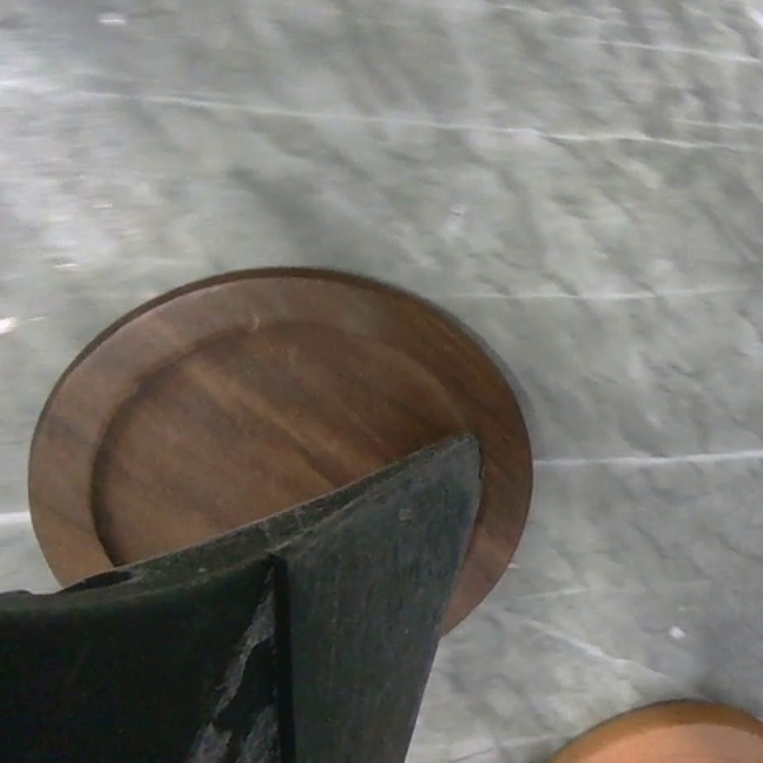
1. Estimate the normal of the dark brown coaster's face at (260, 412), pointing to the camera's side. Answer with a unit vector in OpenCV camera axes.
(-0.08, 0.24, -0.97)
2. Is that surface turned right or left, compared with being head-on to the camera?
Left
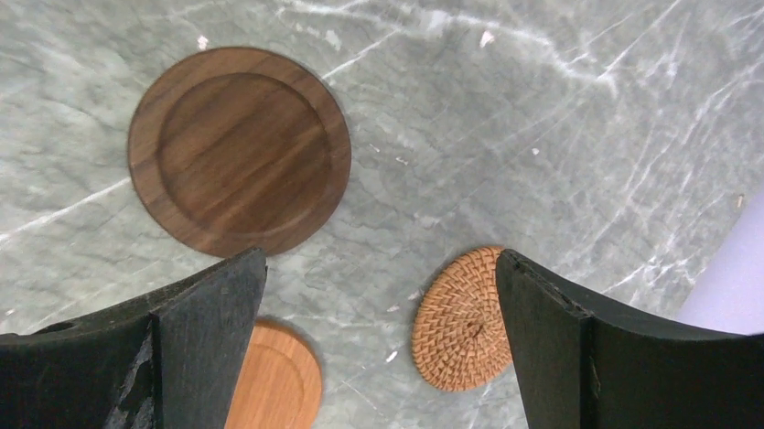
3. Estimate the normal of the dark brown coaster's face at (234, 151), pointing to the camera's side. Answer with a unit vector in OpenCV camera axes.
(0.45, 0.26, -0.86)
